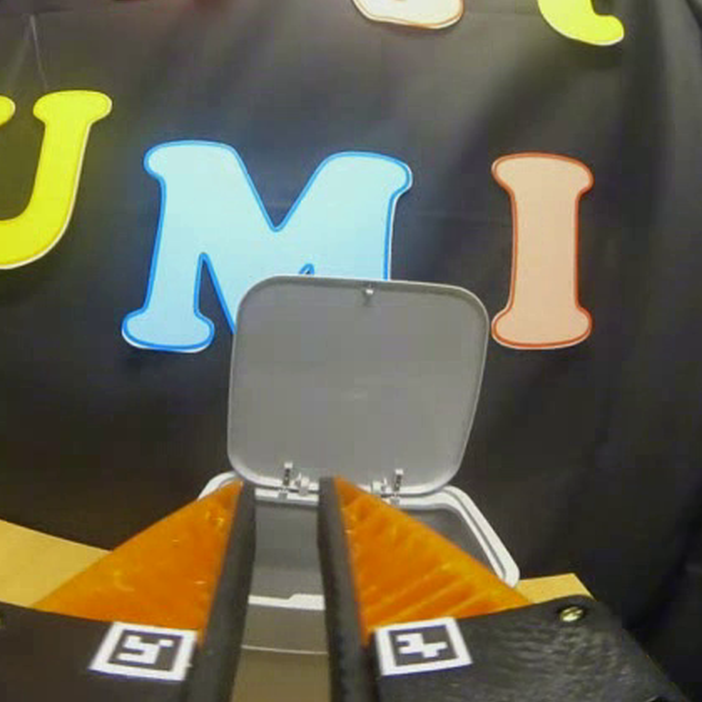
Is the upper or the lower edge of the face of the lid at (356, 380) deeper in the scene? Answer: Lower
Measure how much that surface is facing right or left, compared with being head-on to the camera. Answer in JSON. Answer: {"direction": "right", "degrees": 10}
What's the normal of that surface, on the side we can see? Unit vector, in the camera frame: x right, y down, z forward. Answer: x=0.16, y=0.25, z=-0.95
